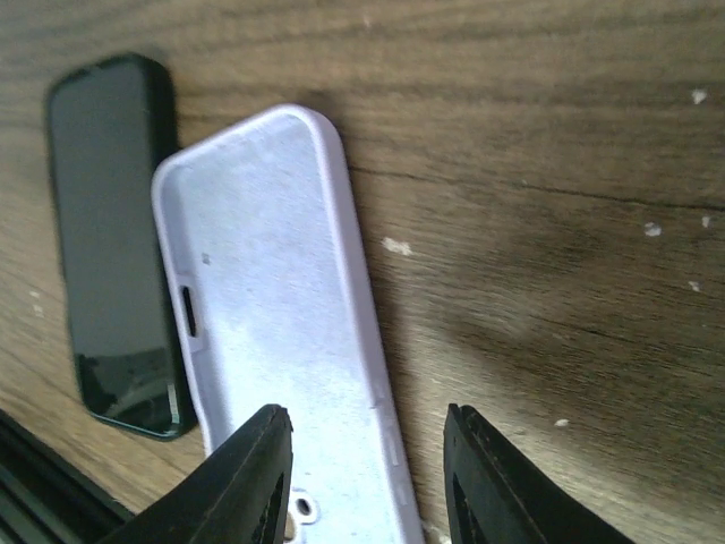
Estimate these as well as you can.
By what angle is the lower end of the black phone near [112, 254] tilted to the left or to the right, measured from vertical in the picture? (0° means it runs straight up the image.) Right by 7 deg.
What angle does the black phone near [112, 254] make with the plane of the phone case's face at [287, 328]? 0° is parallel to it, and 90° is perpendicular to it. 0 deg.
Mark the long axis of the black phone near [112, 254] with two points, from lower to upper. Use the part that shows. [136, 446] and [88, 48]
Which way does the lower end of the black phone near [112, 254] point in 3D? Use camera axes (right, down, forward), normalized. (0.07, 0.99, 0.09)
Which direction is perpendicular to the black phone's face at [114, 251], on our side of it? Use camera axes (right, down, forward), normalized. (-0.49, 0.11, -0.86)
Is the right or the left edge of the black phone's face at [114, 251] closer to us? Right.
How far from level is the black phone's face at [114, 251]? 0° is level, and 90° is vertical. 1 deg.
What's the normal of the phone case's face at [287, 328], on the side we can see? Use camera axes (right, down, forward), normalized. (-0.53, 0.12, -0.84)
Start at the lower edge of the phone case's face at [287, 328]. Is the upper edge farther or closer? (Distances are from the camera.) Closer.
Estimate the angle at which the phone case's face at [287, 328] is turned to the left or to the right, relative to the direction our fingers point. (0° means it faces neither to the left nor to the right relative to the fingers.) Left by 32 deg.
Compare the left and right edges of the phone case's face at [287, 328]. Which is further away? Left.
